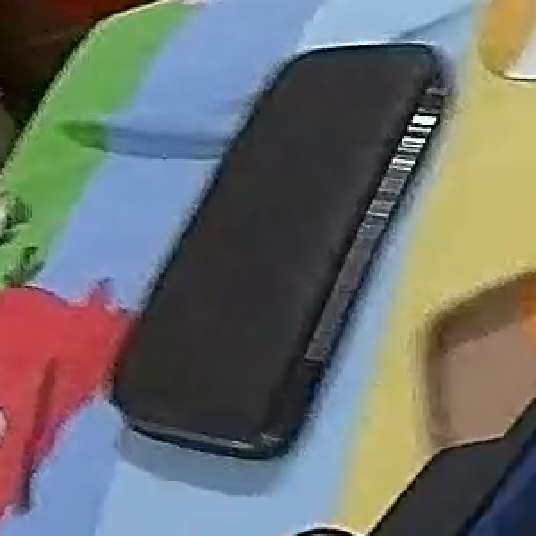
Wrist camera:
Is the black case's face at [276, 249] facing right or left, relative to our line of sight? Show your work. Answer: Normal (right, down, forward): x=-0.51, y=-0.61, z=-0.60
Result: left
